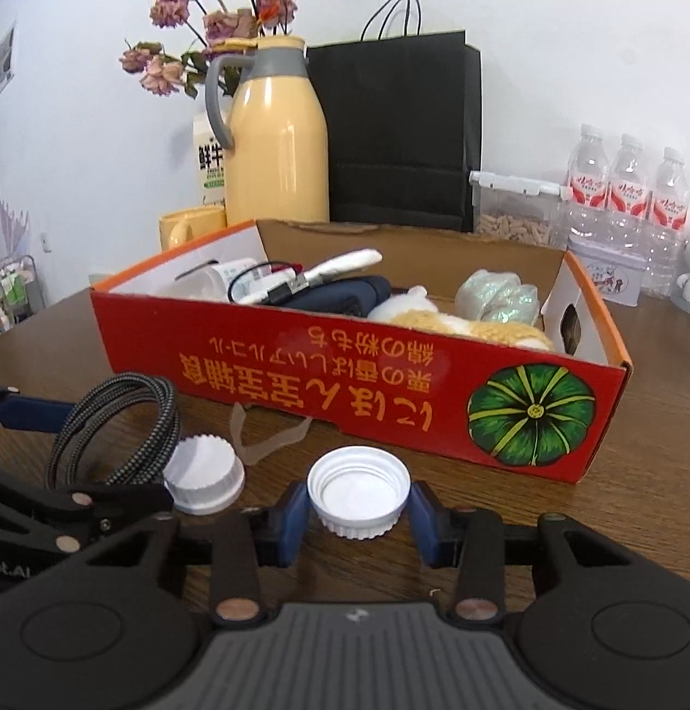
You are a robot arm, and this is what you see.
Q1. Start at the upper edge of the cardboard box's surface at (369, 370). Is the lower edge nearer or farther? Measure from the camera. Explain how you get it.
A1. Normal (right, down, forward): x=-0.36, y=0.49, z=-0.79
Result: farther

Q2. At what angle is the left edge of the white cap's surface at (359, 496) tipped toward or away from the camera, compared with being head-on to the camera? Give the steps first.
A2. Normal (right, down, forward): x=-0.04, y=-0.86, z=-0.50
Result: away by 2 deg

